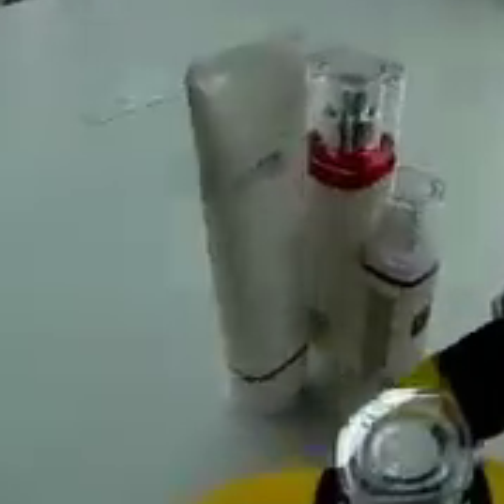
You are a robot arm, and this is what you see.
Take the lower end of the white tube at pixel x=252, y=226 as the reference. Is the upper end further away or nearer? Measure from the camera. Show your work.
Ends: upper x=243, y=42; lower x=272, y=410
Axis, lower to upper (right, down, forward): (-0.07, -0.80, -0.60)
Result: Nearer.
